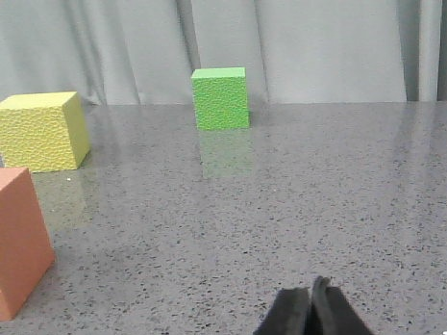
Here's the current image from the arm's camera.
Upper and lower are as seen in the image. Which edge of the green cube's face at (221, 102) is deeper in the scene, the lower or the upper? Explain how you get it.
Normal (right, down, forward): [0.00, 0.40, -0.92]
Result: Lower.
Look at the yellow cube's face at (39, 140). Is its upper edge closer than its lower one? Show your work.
Normal (right, down, forward): [0.08, 0.35, -0.93]
Result: Yes.
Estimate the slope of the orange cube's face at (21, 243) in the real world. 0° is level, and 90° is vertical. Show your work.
Normal (right, down, forward): [1.00, -0.05, -0.08]
Up: [-0.09, -0.94, -0.34]
Result: 89 degrees.
